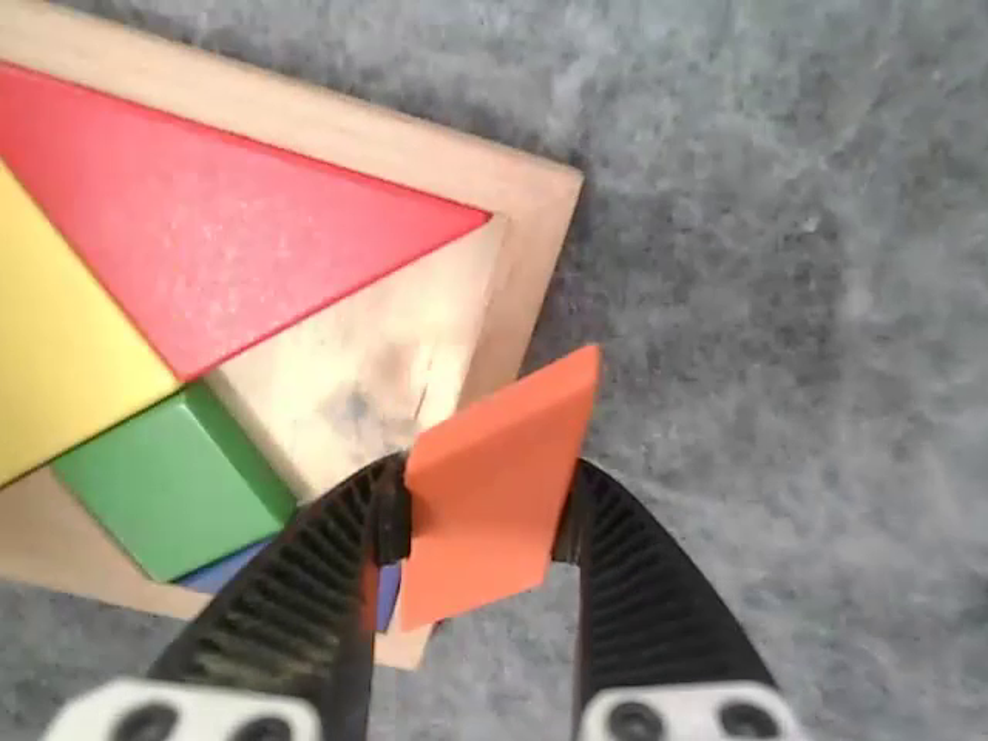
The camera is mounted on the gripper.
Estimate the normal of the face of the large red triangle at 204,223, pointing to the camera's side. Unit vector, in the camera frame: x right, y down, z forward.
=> x=-0.05, y=0.37, z=-0.93
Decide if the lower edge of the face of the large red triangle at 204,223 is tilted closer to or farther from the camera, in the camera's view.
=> Farther from the camera
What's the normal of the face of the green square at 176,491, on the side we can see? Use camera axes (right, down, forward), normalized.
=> x=-0.07, y=0.39, z=-0.92
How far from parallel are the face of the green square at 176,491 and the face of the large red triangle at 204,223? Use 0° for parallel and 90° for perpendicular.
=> 2°
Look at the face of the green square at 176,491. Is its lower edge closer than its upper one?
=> No
